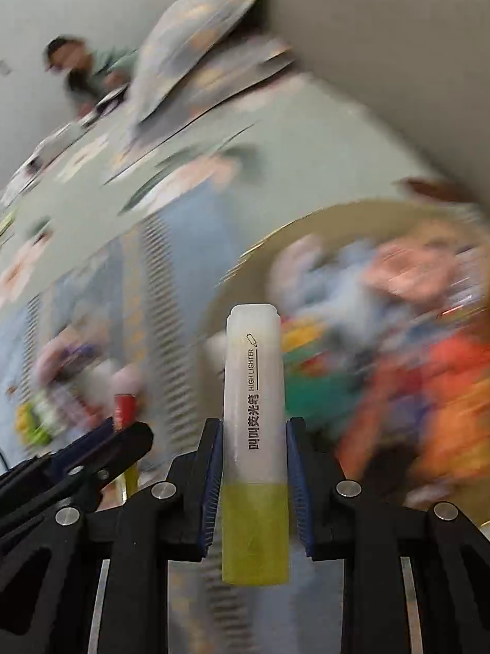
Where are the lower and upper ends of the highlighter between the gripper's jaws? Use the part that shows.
(258, 587) and (249, 304)

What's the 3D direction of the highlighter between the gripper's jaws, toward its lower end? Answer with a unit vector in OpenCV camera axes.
x=0.02, y=0.79, z=-0.61

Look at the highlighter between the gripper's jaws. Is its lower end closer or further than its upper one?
closer

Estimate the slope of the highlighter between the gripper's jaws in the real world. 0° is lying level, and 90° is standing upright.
10°

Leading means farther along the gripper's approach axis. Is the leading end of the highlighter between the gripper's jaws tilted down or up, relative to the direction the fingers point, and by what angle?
41° up

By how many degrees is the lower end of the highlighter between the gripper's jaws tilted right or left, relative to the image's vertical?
2° right

